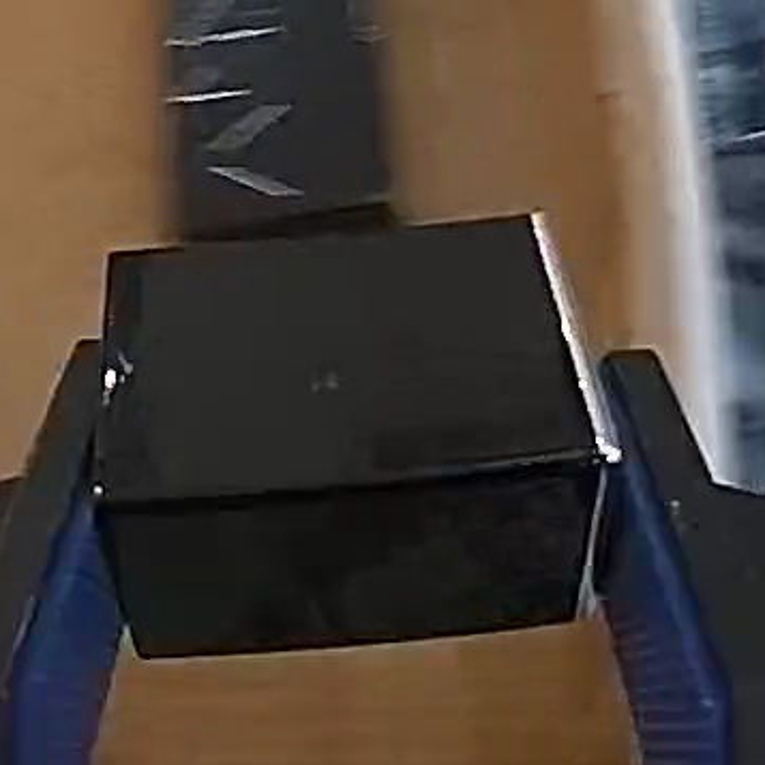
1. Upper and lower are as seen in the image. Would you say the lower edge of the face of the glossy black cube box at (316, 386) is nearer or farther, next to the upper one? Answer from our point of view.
nearer
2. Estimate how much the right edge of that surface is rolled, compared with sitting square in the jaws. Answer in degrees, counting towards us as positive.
4
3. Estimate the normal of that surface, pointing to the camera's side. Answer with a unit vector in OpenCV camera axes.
[-0.06, -0.66, -0.75]
